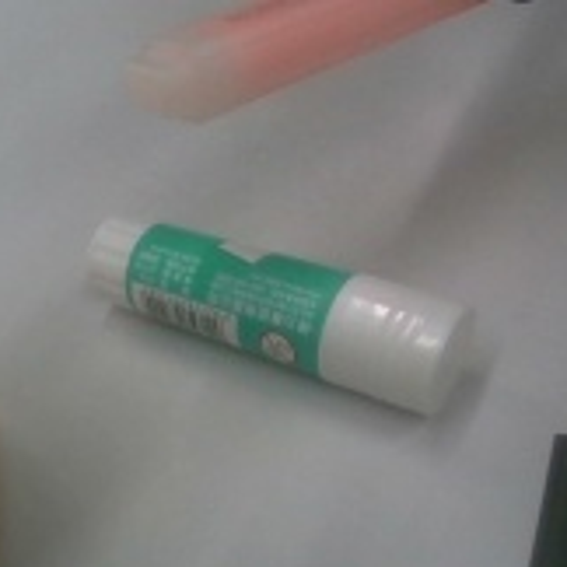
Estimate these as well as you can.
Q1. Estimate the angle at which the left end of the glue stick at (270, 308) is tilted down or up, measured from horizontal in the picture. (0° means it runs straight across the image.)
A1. 17 degrees up

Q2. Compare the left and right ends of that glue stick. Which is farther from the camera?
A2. left

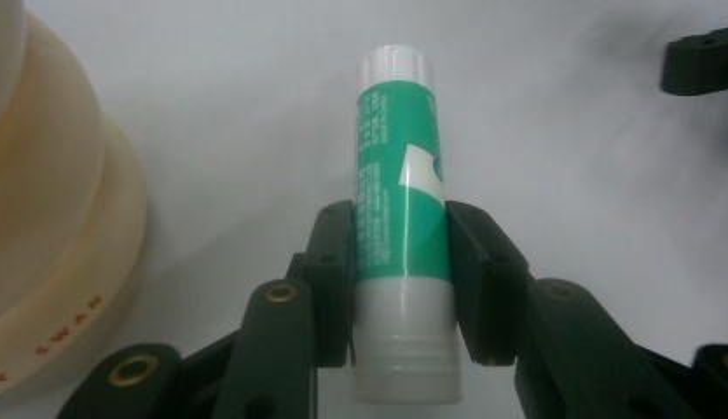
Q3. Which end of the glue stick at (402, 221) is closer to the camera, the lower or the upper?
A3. lower

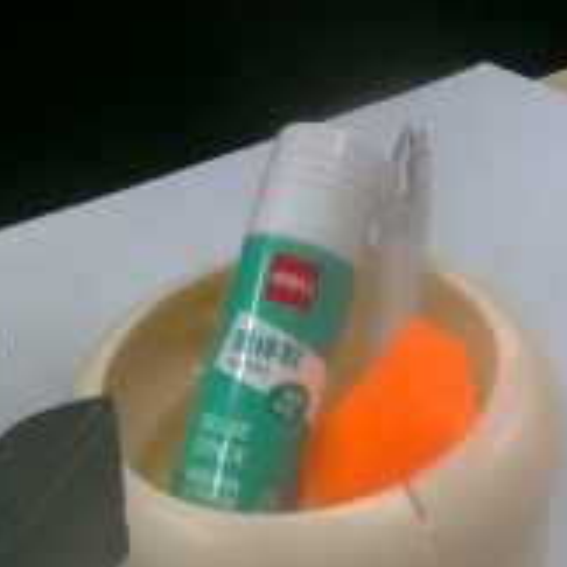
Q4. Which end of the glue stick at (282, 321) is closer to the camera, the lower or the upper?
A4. lower

